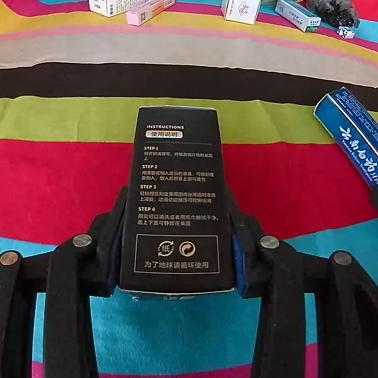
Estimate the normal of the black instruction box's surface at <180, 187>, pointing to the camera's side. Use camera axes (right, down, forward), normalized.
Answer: (0.08, -0.48, -0.87)
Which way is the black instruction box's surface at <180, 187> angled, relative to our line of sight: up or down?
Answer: Up.
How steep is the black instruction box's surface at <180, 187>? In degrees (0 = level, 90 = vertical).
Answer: 3°.
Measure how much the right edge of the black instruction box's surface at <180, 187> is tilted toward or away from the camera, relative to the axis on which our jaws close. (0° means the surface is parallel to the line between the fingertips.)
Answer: 1° away from the camera.
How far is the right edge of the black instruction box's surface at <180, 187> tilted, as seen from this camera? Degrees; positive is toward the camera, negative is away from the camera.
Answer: -3
